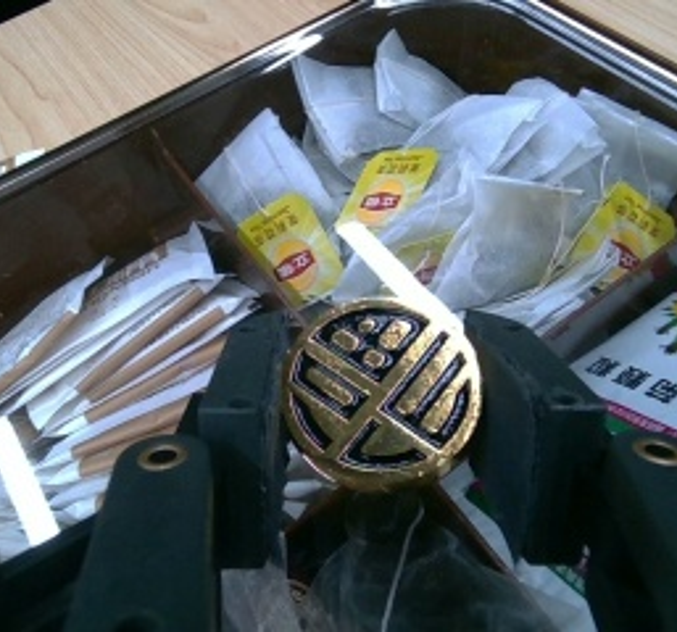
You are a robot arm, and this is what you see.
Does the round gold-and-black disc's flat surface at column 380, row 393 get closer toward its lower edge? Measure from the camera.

yes

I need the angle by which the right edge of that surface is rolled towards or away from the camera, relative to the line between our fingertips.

4 deg towards the camera

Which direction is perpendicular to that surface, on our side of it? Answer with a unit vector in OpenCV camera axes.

x=-0.04, y=-0.51, z=-0.86

